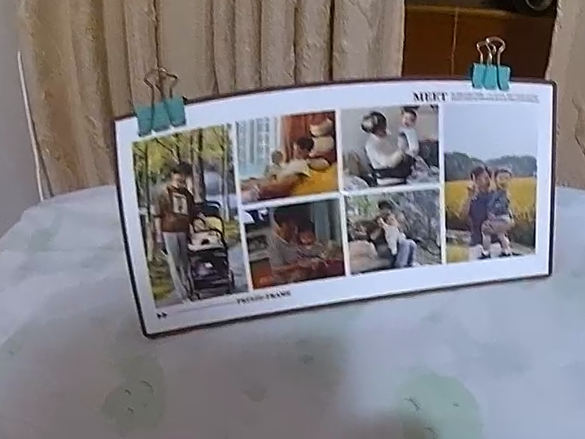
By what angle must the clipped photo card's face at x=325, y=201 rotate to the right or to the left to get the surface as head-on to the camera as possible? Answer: turn it 3 deg left
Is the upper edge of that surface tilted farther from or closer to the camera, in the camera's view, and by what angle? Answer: 7 deg closer
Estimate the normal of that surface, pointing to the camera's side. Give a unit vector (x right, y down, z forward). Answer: (-0.01, 0.15, -0.99)
